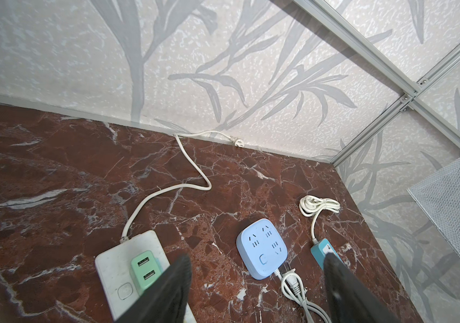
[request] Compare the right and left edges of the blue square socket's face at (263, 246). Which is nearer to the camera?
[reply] The left edge.
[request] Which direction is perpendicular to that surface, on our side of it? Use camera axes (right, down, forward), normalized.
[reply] x=0.38, y=-0.60, z=-0.70
